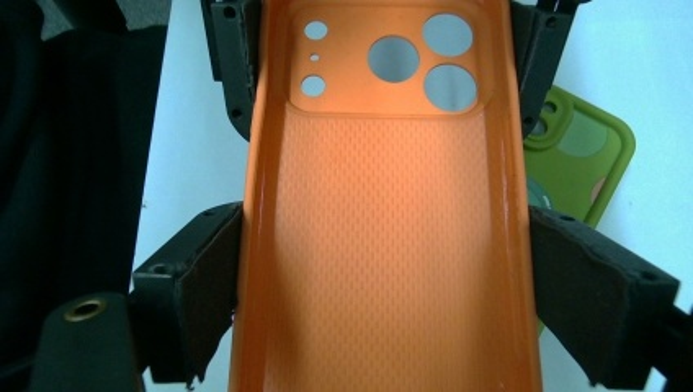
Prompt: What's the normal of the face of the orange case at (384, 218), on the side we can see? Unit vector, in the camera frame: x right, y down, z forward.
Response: [-0.02, -0.22, -0.98]

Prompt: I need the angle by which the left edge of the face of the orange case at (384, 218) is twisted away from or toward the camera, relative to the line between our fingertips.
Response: away from the camera by 1 degree

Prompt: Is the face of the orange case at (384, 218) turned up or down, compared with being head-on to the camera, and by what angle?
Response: up by 9 degrees

